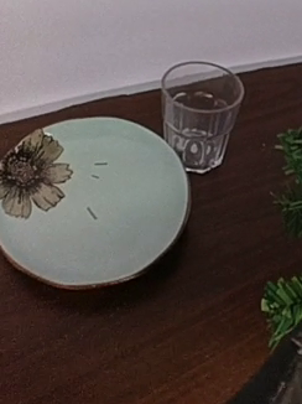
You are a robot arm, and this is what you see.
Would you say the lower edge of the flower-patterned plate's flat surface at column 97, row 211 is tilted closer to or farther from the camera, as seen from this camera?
closer to the camera
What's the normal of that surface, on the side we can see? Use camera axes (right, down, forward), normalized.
(-0.04, -0.63, -0.78)
